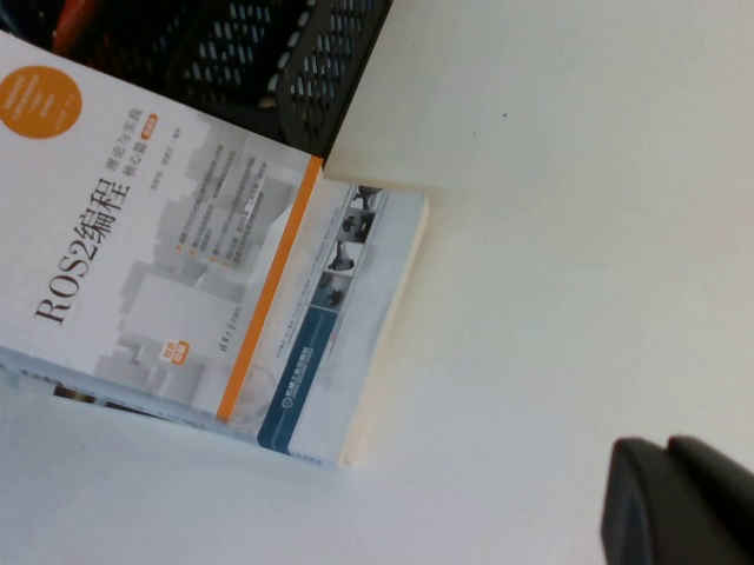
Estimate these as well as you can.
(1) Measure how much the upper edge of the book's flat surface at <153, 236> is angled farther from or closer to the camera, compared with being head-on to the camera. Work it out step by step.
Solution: Normal (right, down, forward): (0.39, -0.12, -0.92)
Result: 10 degrees farther
